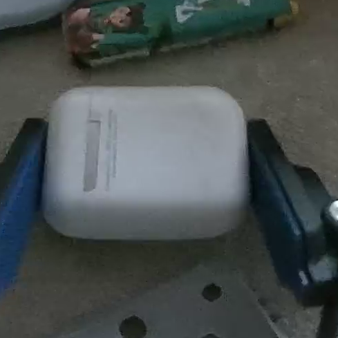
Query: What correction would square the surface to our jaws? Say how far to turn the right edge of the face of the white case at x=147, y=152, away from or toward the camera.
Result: turn it away from the camera by 3 degrees
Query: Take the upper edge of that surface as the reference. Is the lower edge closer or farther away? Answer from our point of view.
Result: closer
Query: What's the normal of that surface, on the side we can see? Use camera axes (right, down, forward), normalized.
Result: (0.01, -0.31, -0.95)
